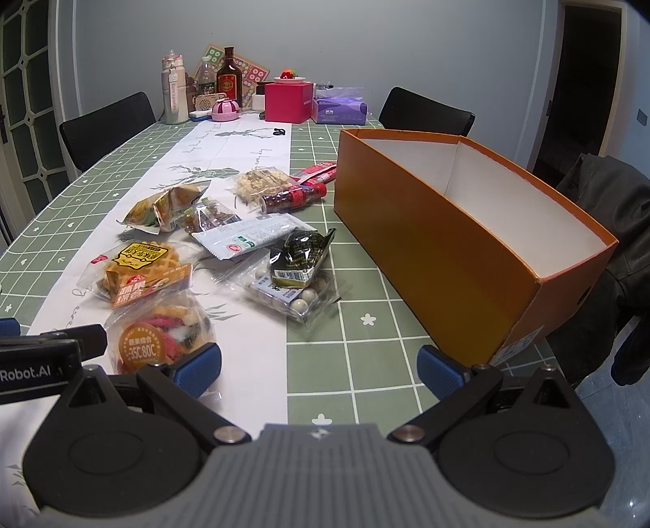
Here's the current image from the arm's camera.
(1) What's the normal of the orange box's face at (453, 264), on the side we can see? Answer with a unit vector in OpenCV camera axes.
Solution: [-0.94, 0.17, -0.31]
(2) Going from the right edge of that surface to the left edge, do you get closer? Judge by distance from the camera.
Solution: no
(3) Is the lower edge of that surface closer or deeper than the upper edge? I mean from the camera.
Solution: deeper
